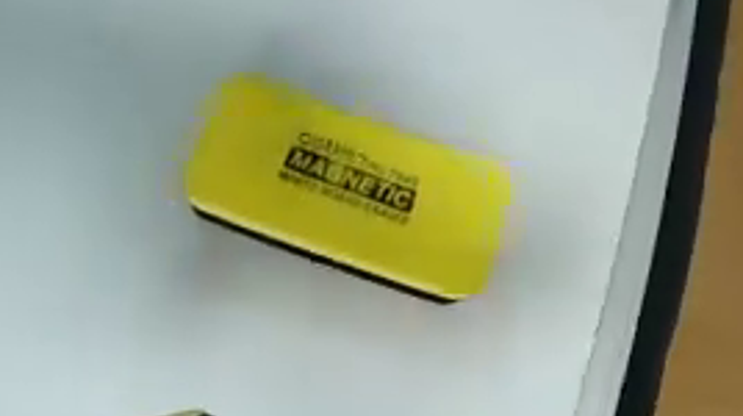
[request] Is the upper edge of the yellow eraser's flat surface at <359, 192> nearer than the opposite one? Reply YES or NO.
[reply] NO
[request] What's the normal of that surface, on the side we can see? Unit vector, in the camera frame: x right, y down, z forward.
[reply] (0.12, -0.26, -0.96)
